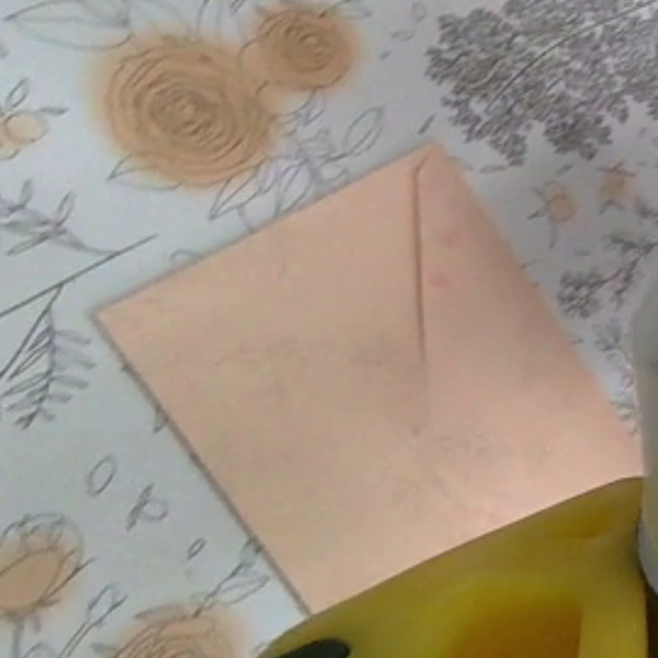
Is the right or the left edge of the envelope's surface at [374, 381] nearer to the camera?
the left edge
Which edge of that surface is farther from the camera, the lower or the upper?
the upper edge
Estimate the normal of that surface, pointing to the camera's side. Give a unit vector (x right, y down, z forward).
[0.38, -0.23, -0.90]
